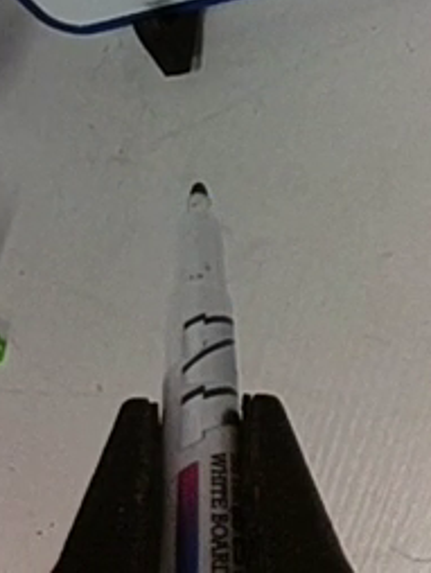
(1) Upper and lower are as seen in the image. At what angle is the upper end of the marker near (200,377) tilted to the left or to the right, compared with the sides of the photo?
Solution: 0 degrees
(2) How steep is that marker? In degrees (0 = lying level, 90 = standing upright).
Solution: 40 degrees
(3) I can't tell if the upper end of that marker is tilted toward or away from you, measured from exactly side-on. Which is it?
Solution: away
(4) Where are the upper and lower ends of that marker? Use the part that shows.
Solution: (202,183) and (199,572)
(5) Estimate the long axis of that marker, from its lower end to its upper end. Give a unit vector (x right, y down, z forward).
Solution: [-0.01, -0.59, 0.81]
